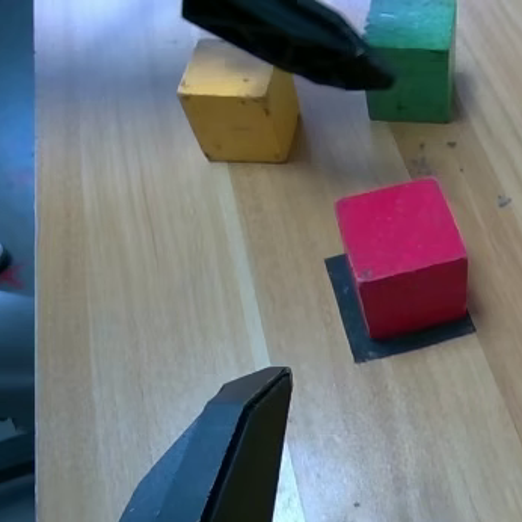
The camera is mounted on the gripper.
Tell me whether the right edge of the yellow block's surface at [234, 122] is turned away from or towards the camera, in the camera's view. Towards
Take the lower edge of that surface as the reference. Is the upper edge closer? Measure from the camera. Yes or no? Yes
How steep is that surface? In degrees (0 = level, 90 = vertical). 90 deg
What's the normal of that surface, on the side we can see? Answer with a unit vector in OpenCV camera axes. (-0.21, 0.79, -0.57)
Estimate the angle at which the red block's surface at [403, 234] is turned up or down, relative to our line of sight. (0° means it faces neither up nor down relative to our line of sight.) 40 deg up
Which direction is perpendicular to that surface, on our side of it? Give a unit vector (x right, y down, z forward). (-0.26, -0.60, -0.76)
